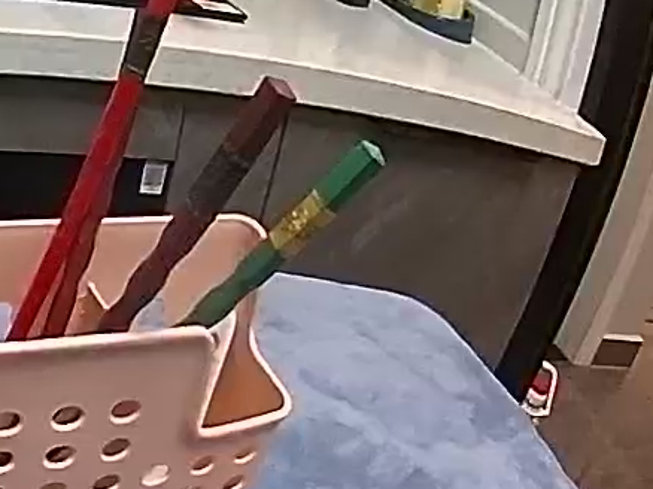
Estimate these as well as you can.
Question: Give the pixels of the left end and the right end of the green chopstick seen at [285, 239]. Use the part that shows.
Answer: [189, 330] and [377, 146]

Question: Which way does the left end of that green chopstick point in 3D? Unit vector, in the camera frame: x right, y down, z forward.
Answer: x=-0.73, y=0.63, z=0.26

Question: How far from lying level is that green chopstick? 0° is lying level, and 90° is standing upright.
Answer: 61°

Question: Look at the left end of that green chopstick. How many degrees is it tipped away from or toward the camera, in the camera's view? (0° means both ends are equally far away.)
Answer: away by 18°

